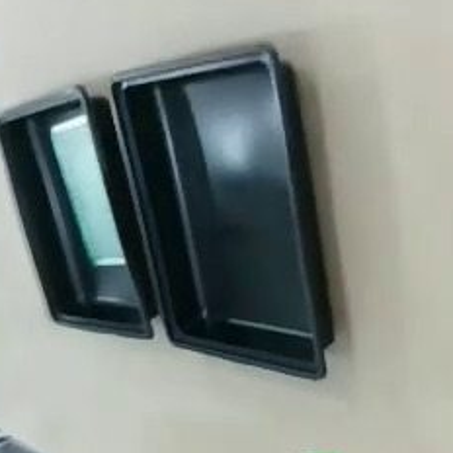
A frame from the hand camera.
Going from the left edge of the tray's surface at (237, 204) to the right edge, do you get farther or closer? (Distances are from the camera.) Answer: Closer
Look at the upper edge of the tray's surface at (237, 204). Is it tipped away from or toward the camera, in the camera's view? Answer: Toward
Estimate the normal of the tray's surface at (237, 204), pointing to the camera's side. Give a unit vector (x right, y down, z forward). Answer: [-0.67, 0.30, -0.68]
